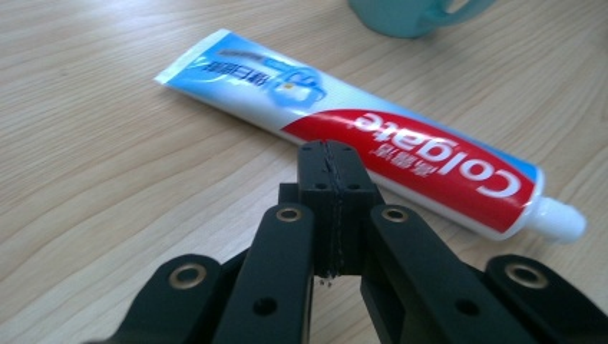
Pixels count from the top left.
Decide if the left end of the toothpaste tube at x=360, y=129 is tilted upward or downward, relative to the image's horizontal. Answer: Upward
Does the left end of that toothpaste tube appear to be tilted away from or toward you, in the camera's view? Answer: Away from me
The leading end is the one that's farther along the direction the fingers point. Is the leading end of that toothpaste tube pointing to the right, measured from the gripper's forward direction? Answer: No
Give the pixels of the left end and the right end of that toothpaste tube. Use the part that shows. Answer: x=169, y=39 and x=580, y=233
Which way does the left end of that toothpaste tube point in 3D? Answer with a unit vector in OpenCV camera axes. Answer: x=-0.85, y=-0.46, z=0.27
